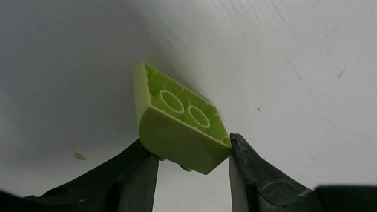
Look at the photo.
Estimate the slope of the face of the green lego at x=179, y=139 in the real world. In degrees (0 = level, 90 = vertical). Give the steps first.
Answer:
Normal (right, down, forward): (0.15, 0.61, -0.78)
Up: (0.22, 0.59, -0.78)
Result: 4°
